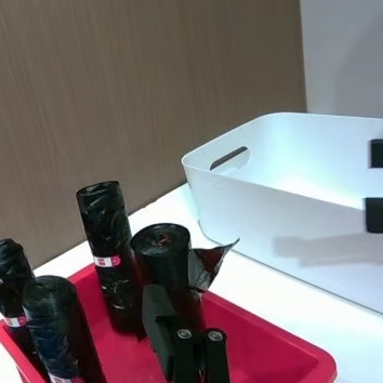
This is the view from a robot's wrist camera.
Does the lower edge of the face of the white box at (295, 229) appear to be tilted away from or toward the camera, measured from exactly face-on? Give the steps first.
Normal (right, down, forward): x=-0.68, y=0.48, z=-0.55
Result: Away from the camera

